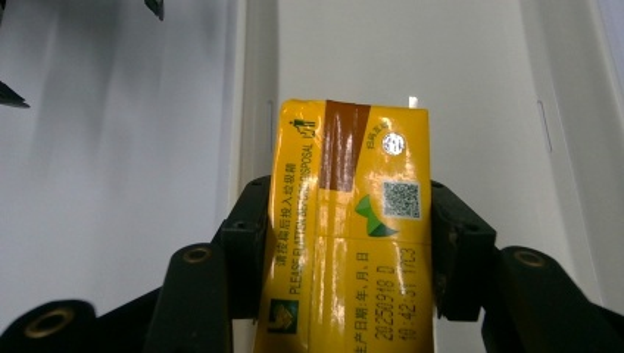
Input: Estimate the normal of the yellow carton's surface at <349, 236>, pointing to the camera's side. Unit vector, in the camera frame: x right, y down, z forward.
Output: [-0.02, -0.31, -0.95]
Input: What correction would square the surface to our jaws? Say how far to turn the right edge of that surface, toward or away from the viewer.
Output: Turn it 2 deg away from the viewer.
